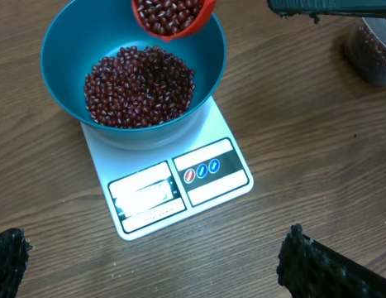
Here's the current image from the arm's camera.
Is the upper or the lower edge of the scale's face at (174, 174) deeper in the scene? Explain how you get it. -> Normal (right, down, forward): [0.14, -0.25, -0.96]
Result: The upper edge.
